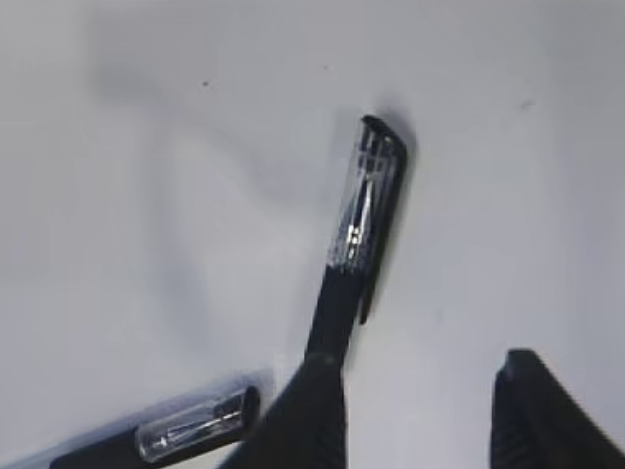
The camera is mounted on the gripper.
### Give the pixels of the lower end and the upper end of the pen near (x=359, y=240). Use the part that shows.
(x=325, y=361) and (x=391, y=121)

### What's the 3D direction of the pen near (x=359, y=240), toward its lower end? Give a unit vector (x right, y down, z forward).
x=-0.25, y=0.94, z=0.23

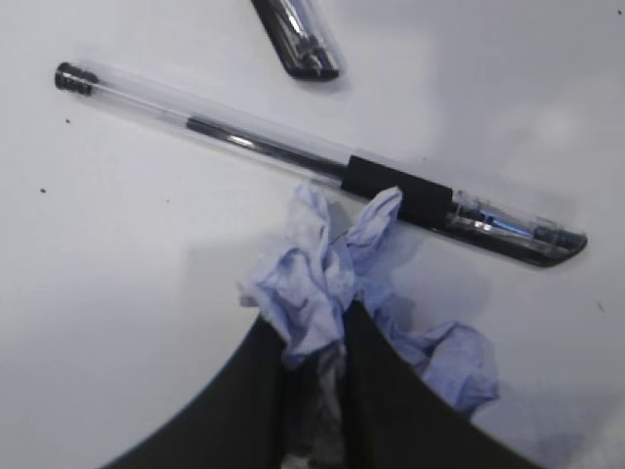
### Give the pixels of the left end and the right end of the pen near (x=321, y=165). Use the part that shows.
(x=56, y=67) and (x=580, y=258)

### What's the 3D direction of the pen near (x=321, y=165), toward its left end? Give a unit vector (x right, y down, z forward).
x=-0.93, y=-0.35, z=0.06

